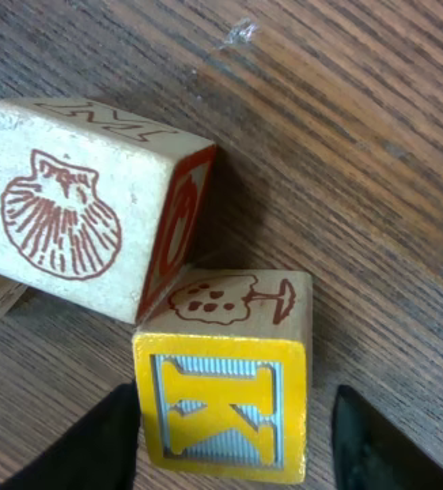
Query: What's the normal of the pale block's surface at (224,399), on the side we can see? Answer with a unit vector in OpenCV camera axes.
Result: x=-0.21, y=0.32, z=-0.93
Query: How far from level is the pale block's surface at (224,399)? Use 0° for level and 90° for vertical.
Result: 0°
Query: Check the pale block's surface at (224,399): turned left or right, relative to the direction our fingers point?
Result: left
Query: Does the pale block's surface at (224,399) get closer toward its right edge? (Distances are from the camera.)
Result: yes
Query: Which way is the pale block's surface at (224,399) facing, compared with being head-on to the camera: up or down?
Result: down
